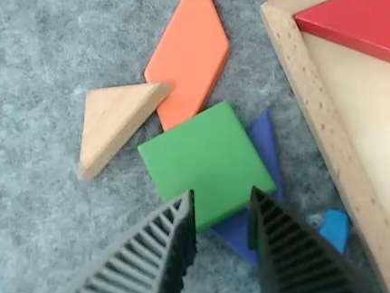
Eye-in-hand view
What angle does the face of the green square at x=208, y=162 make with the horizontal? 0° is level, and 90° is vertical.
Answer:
1°
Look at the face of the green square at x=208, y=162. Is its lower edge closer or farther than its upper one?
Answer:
closer
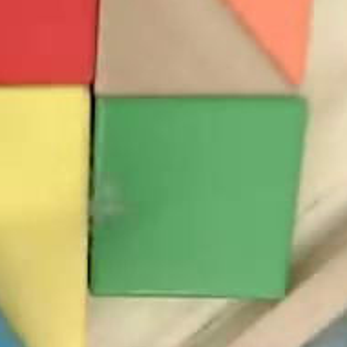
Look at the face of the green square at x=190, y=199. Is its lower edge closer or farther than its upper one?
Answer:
farther
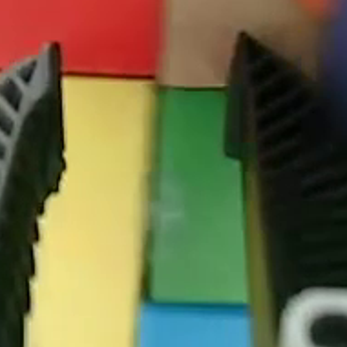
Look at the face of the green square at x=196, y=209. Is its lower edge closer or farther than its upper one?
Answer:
farther
